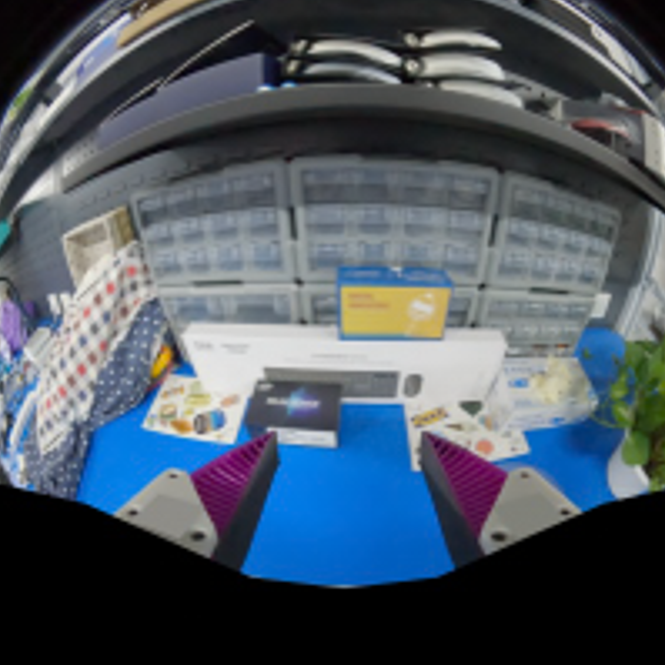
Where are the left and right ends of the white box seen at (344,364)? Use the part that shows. (184,346) and (505,373)
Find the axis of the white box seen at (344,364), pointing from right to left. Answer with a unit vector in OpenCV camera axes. x=-0.99, y=-0.08, z=0.08
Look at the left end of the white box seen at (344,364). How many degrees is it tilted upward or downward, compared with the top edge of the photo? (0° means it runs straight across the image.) 5° up
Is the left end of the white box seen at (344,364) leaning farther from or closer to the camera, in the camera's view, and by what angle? 2° farther
